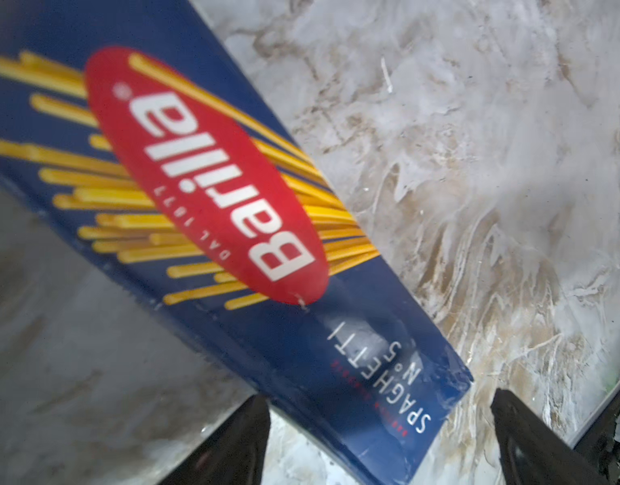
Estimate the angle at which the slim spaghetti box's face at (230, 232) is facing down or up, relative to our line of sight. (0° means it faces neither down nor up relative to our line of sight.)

6° up

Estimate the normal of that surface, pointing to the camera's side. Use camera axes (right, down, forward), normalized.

x=0.33, y=-0.07, z=-0.94

